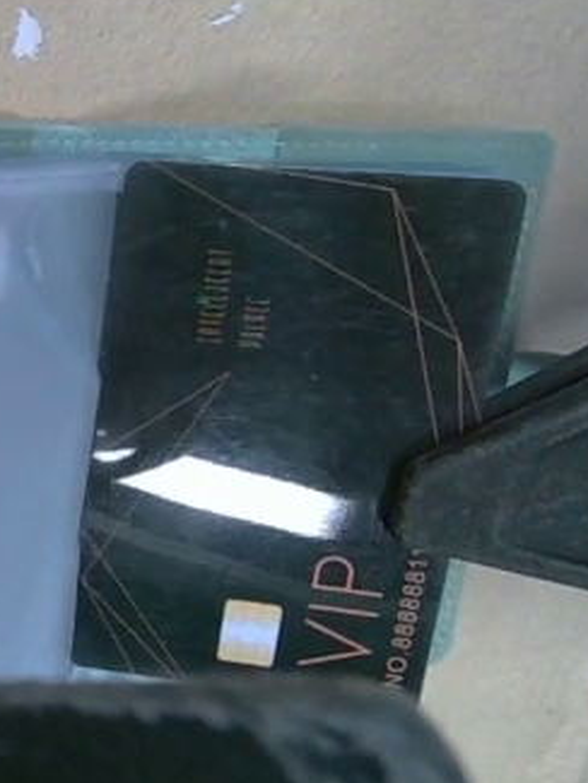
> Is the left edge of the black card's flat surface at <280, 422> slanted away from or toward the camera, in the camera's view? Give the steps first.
Normal (right, down, forward): (0.27, 0.28, -0.92)
Result: Toward the camera.
